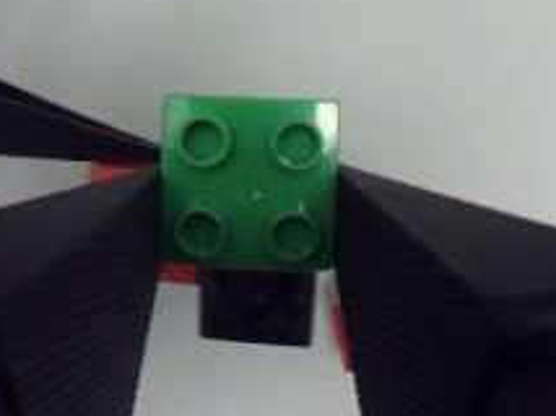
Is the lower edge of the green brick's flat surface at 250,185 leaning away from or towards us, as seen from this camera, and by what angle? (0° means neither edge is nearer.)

7° away from us

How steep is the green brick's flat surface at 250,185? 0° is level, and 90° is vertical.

29°

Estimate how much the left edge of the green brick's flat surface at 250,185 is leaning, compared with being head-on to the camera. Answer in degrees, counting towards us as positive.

-5

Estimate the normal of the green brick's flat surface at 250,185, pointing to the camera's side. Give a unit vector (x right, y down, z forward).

[-0.04, 0.16, -0.99]

